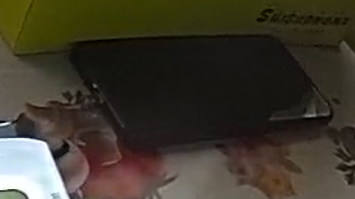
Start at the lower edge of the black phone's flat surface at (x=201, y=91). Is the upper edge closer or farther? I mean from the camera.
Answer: Farther.
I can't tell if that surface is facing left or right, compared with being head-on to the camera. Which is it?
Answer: Right.
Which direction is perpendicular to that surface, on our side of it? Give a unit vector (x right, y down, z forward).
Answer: x=0.41, y=-0.67, z=-0.62
